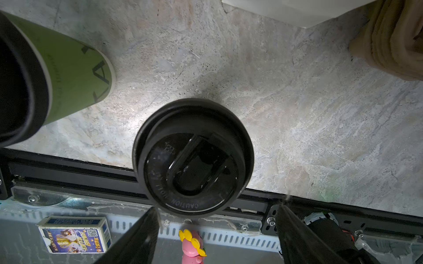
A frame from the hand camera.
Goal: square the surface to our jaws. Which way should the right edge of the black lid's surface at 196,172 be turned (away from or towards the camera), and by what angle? Turn it towards the camera by 2°
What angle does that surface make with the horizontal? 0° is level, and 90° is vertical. 3°
